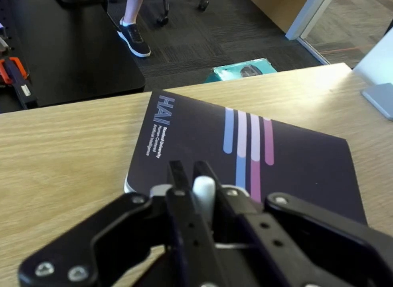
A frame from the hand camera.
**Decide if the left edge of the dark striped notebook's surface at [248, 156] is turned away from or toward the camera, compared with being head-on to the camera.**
toward

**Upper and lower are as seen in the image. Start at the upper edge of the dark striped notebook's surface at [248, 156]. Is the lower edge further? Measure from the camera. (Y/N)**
N

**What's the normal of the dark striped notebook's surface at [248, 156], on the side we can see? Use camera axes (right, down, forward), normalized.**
(0.30, -0.59, -0.75)

